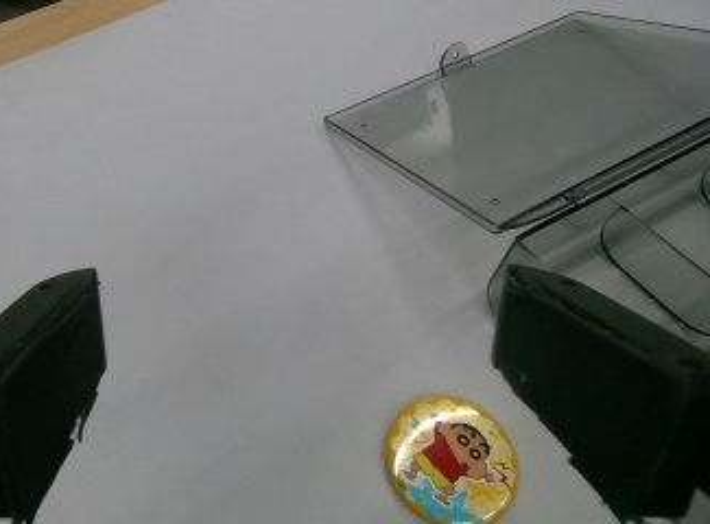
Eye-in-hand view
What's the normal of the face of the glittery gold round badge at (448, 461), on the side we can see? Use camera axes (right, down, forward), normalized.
[0.08, -0.50, -0.86]

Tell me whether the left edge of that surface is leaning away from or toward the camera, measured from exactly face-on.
toward the camera

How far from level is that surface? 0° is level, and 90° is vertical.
2°

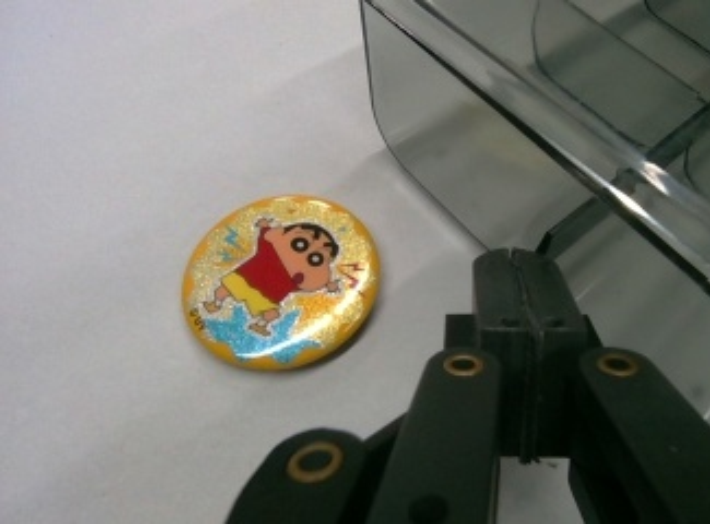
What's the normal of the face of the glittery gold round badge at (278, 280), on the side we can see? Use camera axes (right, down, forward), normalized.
[-0.11, -0.45, -0.89]

